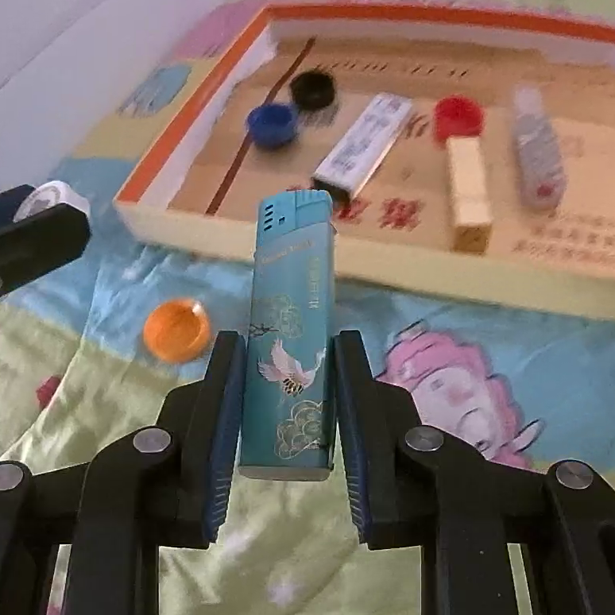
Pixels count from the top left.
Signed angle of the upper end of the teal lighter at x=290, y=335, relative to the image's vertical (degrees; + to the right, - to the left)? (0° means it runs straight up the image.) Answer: 4
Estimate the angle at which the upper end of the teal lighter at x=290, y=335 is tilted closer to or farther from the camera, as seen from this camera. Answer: Farther from the camera by 22 degrees
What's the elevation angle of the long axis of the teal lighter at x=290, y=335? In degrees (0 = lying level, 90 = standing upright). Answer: 7 degrees
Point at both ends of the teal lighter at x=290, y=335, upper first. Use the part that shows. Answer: x=299, y=189 and x=280, y=480
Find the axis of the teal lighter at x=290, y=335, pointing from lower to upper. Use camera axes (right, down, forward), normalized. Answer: (0.05, -0.92, 0.40)
